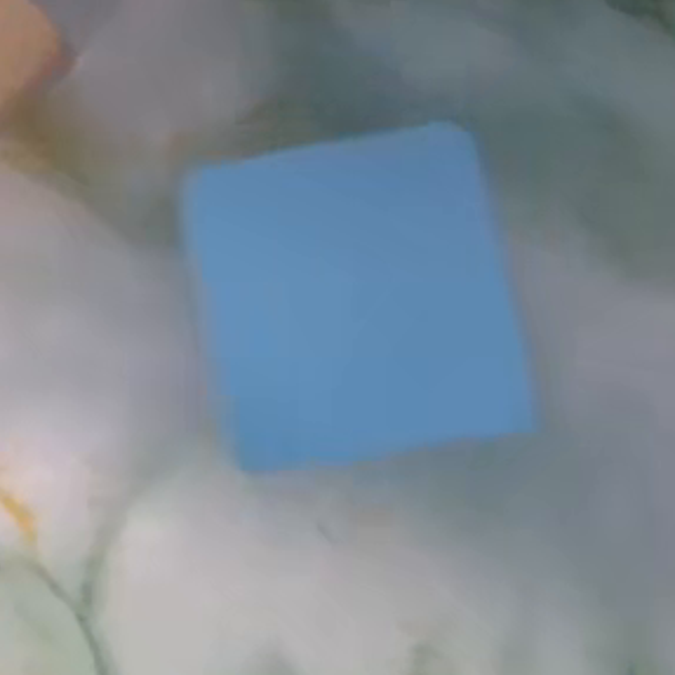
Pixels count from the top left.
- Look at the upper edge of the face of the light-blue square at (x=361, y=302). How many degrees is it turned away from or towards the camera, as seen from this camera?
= 2 deg away from the camera
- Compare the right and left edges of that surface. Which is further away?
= the right edge
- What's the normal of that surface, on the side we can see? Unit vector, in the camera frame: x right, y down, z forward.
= x=0.15, y=-0.02, z=-0.99
